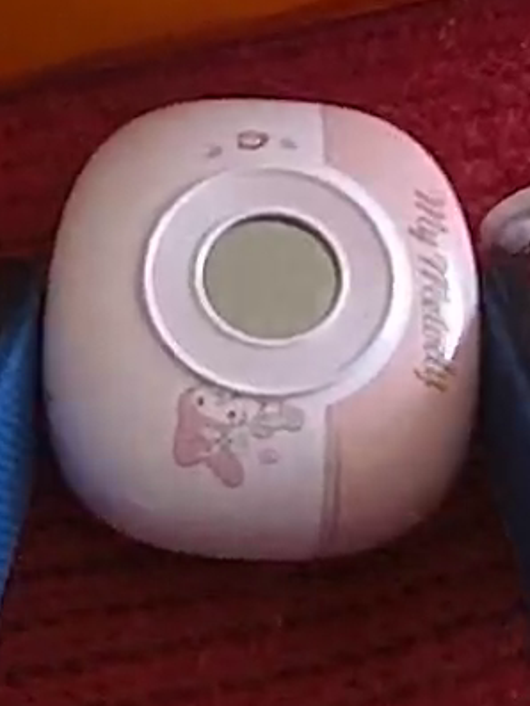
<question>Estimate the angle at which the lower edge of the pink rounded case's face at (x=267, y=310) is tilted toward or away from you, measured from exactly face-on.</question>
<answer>Toward by 19°.</answer>
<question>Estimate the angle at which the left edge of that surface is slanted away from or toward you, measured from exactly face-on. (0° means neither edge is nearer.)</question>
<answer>Toward by 1°.</answer>
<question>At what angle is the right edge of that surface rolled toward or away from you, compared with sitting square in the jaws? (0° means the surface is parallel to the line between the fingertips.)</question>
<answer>0°.</answer>
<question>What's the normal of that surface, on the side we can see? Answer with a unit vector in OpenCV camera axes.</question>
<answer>(0.02, -0.29, -0.96)</answer>
